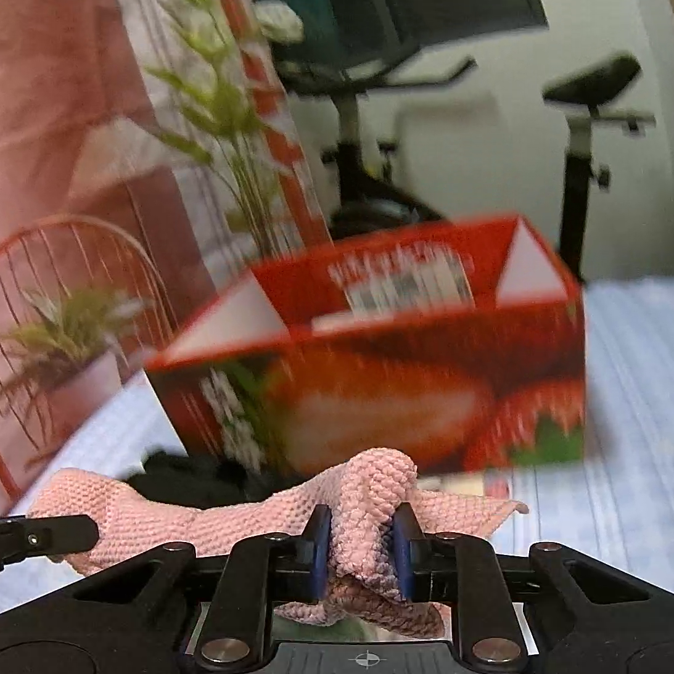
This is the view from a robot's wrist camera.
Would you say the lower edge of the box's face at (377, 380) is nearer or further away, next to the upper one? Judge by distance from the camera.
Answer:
Further away
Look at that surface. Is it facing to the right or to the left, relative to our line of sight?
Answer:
Left
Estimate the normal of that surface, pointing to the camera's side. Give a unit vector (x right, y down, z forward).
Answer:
[-0.22, 0.44, -0.87]
